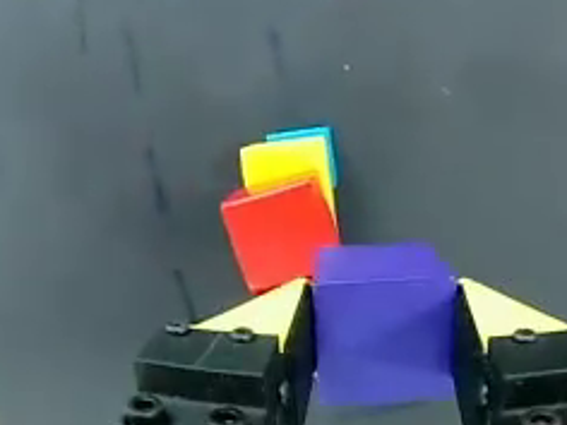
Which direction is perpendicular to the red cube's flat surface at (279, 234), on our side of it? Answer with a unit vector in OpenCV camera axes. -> x=-0.01, y=0.18, z=-0.98
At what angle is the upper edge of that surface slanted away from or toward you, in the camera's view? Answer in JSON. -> {"direction": "toward", "degrees": 13}
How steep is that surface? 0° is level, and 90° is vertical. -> 7 degrees
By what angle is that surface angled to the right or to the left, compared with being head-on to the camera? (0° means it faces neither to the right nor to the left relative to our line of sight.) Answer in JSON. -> {"direction": "left", "degrees": 1}
